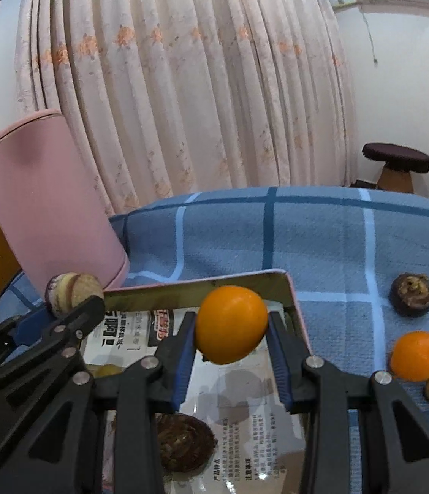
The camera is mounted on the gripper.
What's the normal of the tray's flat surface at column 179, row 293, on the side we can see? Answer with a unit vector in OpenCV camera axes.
x=-0.05, y=0.63, z=-0.78

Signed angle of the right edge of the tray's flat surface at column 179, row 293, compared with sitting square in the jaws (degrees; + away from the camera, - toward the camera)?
0

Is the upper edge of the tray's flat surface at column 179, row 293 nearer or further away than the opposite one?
nearer

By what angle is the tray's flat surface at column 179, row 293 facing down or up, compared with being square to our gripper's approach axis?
27° down

